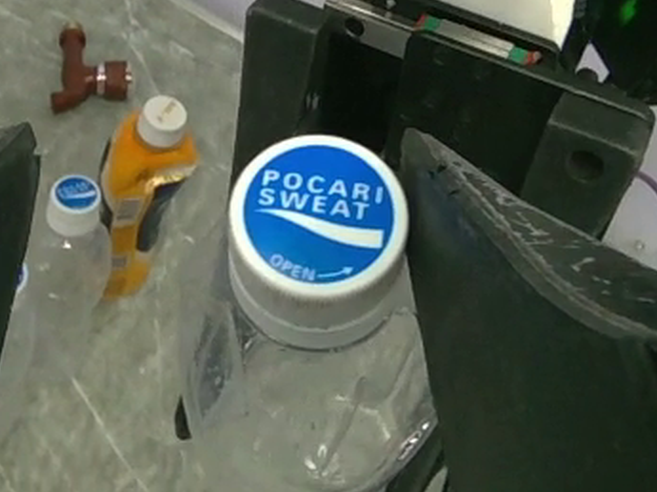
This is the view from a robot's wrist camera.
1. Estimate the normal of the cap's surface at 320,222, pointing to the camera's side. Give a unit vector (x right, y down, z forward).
(0.07, -0.34, -0.94)
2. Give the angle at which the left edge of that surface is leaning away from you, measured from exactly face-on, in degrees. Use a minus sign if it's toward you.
-4
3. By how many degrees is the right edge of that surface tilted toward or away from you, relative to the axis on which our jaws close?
1° toward
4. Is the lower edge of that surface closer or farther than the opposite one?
closer
